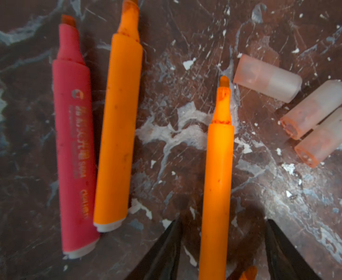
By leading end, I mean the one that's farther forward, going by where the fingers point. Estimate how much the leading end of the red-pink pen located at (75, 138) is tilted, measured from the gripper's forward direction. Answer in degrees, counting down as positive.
-64
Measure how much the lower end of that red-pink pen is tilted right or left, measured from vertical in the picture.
2 deg right
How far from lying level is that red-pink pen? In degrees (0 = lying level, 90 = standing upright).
1 deg
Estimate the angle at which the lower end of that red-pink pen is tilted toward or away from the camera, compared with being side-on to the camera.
2 deg toward the camera
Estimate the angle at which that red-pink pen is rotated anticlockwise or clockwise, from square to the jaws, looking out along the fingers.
2 deg anticlockwise
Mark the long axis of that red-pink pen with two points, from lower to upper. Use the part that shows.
(80, 257) and (70, 16)
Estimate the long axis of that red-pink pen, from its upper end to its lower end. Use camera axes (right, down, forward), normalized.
(0.04, 1.00, 0.00)
